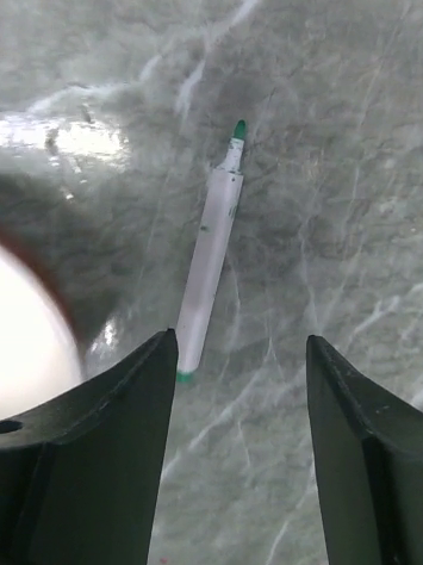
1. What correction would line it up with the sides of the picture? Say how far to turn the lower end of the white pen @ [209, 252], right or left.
Turn it right by 13 degrees
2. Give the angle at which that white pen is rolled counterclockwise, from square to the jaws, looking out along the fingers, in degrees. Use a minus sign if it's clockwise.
-16
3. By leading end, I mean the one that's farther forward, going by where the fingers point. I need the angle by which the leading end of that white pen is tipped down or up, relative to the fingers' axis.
Up by 54 degrees
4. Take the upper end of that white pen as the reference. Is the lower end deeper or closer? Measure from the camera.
Deeper
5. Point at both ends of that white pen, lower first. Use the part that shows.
[181, 381] and [239, 120]
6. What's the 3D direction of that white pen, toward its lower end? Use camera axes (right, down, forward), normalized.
[-0.22, 0.94, 0.26]
